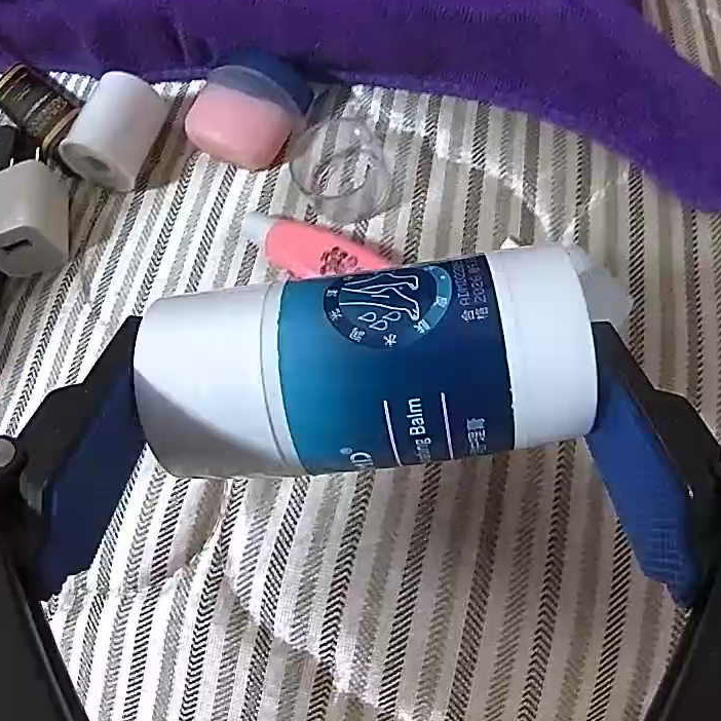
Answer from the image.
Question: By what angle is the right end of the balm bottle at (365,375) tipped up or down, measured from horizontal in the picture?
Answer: up by 8°

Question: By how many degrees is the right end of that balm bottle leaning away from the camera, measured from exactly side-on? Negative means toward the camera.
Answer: -7

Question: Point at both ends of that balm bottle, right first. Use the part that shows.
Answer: (592,333) and (136,397)

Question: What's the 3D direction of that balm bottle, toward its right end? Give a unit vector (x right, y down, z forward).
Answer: (0.98, -0.14, -0.10)

